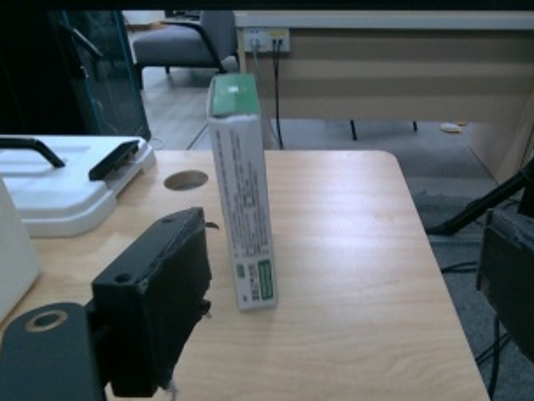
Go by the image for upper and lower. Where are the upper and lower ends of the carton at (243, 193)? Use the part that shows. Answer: (227, 73) and (259, 309)
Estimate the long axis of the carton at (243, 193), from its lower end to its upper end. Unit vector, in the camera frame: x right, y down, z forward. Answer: x=-0.08, y=-0.86, z=-0.50
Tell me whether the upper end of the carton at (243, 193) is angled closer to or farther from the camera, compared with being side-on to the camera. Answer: closer
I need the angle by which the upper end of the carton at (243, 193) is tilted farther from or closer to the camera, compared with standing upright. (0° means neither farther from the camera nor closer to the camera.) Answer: 2 degrees farther
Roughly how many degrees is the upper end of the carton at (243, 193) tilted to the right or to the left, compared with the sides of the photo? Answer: 8 degrees left
